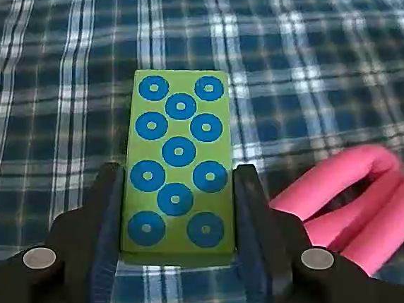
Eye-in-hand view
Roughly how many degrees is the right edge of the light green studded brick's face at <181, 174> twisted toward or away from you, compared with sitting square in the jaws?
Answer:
toward by 3°
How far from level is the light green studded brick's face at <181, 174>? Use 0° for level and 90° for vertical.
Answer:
4°
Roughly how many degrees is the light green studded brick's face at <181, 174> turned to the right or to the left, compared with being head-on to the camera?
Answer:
left by 2°
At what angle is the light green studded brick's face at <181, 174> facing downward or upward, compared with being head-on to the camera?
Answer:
up by 23°
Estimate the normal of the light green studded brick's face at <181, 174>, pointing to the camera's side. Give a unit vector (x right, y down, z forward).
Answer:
(0.01, -0.44, -0.90)
